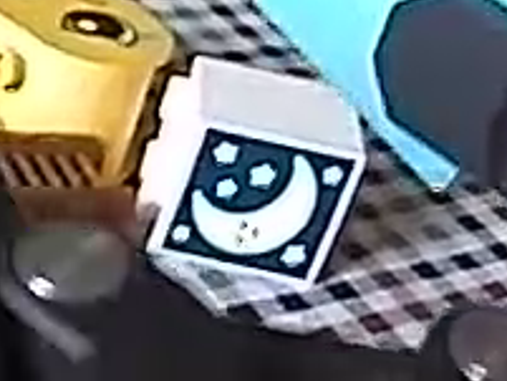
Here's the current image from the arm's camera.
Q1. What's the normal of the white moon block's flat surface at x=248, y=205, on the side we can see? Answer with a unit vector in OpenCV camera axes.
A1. (0.10, 0.47, -0.88)

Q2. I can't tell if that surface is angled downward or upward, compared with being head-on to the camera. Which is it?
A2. Downward.

